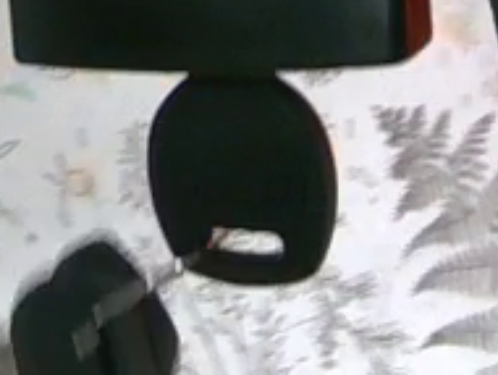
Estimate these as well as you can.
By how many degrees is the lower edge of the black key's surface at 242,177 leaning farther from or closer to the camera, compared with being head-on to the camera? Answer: Farther by 28°
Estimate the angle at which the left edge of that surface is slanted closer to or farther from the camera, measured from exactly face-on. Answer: Farther by 19°
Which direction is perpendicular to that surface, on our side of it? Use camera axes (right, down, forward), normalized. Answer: [-0.29, 0.46, -0.84]
